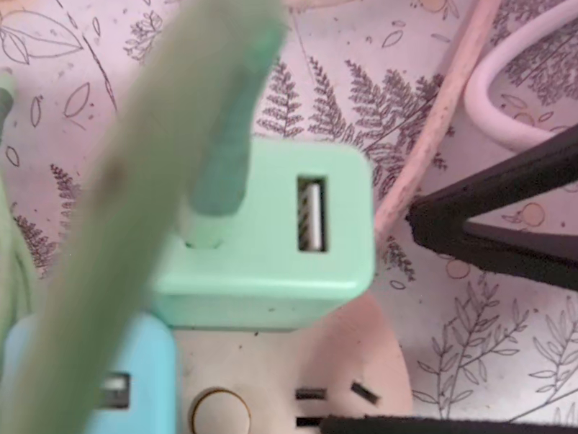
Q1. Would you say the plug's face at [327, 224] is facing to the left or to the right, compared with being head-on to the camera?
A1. Right.

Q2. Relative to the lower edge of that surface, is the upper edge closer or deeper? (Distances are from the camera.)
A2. Deeper.

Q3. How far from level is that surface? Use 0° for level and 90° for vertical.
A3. 2 degrees.

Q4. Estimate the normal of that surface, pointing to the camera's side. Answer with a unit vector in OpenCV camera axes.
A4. [0.21, -0.26, -0.94]

